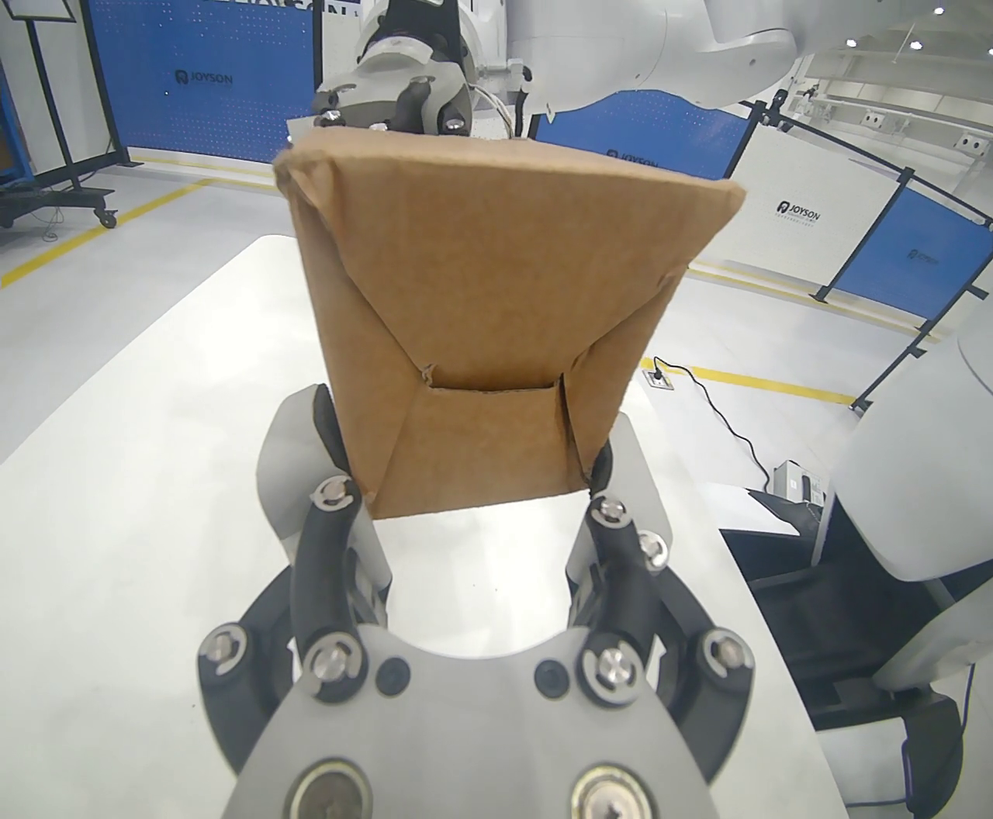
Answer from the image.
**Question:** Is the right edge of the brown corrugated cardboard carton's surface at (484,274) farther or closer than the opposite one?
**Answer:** farther

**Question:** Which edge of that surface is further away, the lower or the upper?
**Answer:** lower

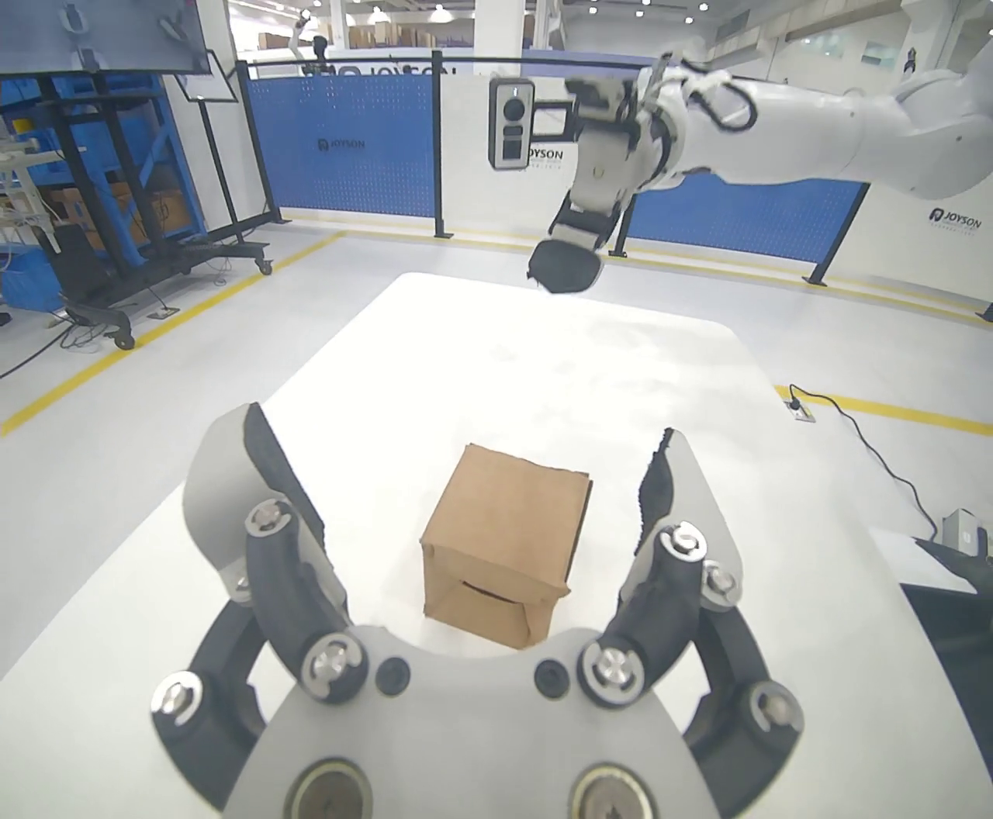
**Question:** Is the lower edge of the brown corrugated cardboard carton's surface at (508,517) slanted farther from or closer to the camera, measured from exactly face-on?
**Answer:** closer

